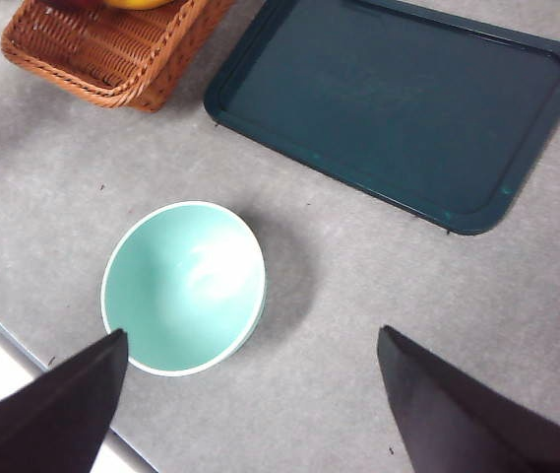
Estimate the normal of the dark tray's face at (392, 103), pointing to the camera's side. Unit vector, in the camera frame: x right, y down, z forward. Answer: [-0.24, -0.31, -0.92]
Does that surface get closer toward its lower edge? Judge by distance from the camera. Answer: yes
